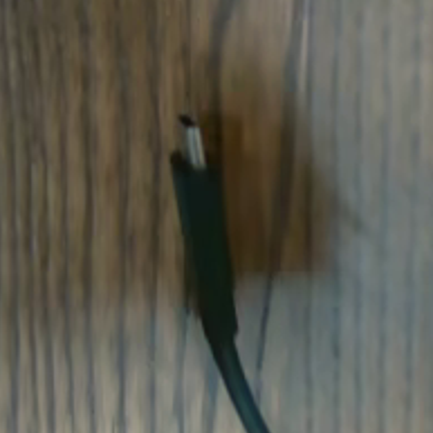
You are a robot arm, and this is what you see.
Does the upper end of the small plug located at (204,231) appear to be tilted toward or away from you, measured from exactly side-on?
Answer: toward
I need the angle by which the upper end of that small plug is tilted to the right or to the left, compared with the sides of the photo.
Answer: 10 degrees left
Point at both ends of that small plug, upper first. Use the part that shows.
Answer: (184,117) and (223,342)
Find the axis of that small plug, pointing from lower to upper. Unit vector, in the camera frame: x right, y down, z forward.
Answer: (-0.15, -0.93, -0.34)
